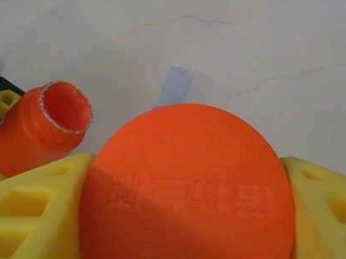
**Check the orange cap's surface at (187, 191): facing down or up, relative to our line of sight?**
Up.

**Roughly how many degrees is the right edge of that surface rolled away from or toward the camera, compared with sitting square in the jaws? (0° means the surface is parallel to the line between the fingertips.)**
Toward the camera by 1 deg.

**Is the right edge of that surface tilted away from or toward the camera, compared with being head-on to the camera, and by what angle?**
0 deg.

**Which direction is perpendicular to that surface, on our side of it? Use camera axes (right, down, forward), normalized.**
[-0.05, -0.35, -0.94]

